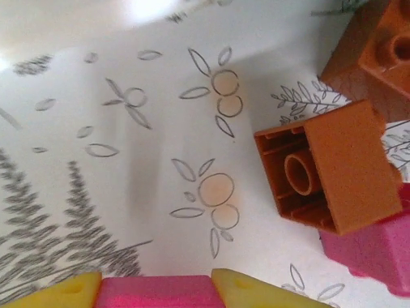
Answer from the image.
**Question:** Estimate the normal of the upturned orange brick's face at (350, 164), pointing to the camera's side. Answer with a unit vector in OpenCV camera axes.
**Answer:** x=0.23, y=-0.03, z=-0.97

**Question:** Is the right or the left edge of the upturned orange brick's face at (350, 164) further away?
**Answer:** right

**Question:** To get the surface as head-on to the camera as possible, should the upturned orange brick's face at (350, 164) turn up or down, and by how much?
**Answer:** 0 degrees

